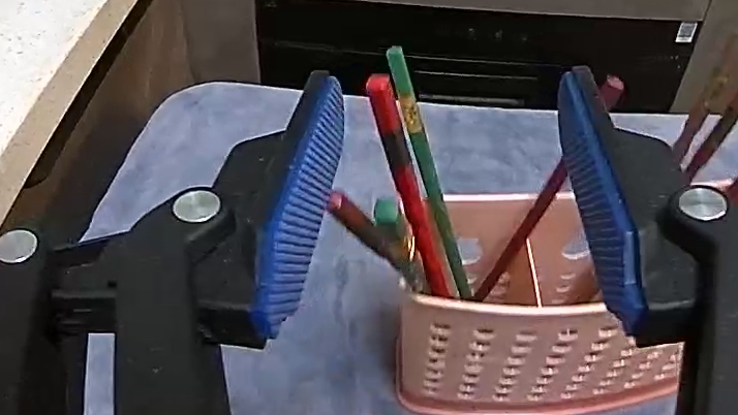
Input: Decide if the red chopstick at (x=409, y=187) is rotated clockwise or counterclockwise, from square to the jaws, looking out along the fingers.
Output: Counterclockwise
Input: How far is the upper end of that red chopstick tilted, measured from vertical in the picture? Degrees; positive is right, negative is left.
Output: -18
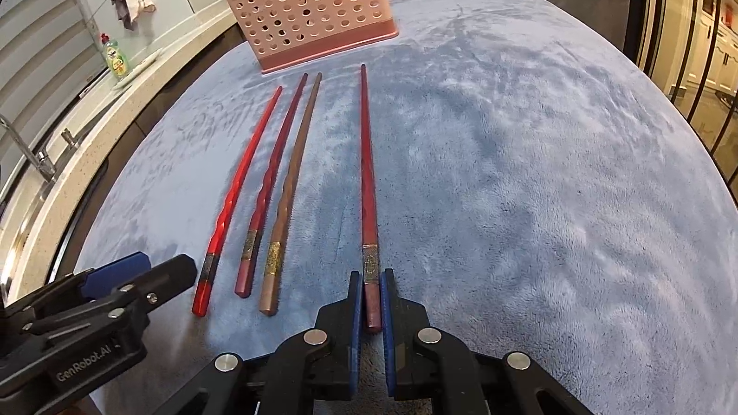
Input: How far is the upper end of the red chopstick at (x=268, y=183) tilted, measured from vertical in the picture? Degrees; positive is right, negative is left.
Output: 16
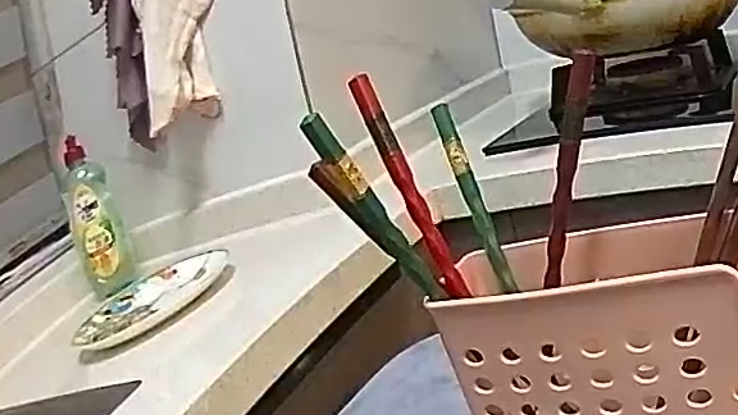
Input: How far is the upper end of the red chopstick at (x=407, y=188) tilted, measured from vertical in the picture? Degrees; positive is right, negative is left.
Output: -25
